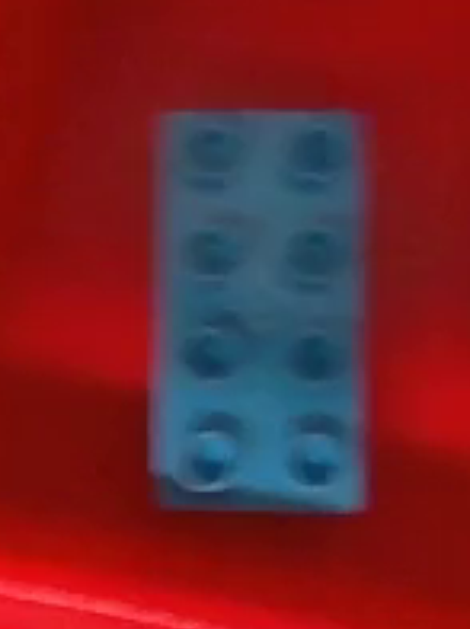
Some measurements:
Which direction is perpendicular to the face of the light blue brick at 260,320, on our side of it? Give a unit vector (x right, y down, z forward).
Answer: [0.13, -0.12, -0.98]
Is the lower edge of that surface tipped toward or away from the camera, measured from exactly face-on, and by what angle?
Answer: 7 degrees toward the camera
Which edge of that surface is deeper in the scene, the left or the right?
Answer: the right edge
